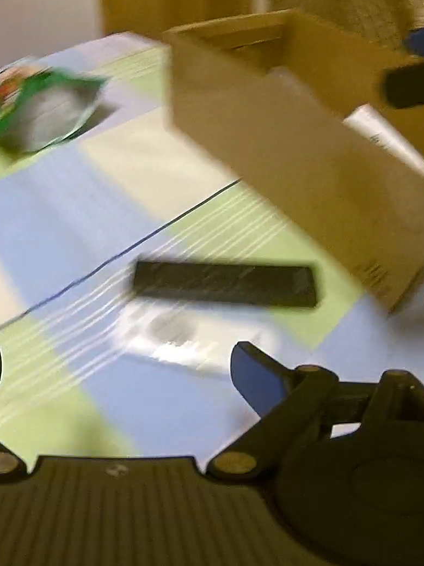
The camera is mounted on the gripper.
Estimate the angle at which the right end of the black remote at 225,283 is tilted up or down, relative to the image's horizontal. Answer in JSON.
{"direction": "down", "degrees": 4}
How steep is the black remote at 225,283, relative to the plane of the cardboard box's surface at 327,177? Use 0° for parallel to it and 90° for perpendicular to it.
49°
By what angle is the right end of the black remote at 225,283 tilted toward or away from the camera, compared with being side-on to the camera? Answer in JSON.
{"direction": "away", "degrees": 3}
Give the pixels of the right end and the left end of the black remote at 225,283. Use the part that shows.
318,289 and 132,276
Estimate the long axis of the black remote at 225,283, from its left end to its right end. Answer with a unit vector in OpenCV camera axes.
x=1.00, y=0.08, z=0.01
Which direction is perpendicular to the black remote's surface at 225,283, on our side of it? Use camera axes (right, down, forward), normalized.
x=0.05, y=-0.58, z=-0.82
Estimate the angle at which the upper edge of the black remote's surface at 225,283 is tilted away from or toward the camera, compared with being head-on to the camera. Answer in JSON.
{"direction": "away", "degrees": 35}
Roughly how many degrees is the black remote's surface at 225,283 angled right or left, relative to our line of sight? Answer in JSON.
{"direction": "right", "degrees": 5}
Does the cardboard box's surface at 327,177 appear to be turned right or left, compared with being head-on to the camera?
left
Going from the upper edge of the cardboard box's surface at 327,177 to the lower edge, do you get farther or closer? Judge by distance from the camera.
farther
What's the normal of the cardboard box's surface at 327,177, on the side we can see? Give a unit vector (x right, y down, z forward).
x=-0.79, y=0.46, z=-0.40
